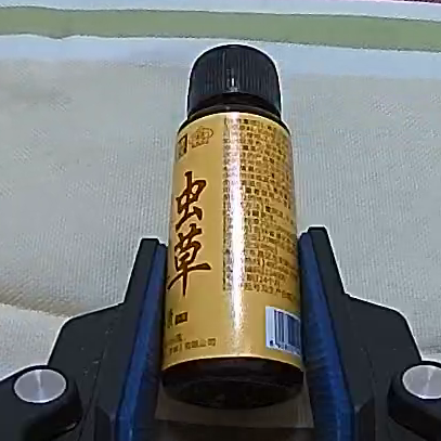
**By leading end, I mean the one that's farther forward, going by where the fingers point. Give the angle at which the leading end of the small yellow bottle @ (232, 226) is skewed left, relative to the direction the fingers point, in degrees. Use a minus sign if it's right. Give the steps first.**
Ends: upper (234, 43); lower (231, 409)
Axis, lower to upper (right, down, forward): x=0.02, y=-0.87, z=0.50
Fingers: x=0.00, y=-0.44, z=0.90
Result: -1

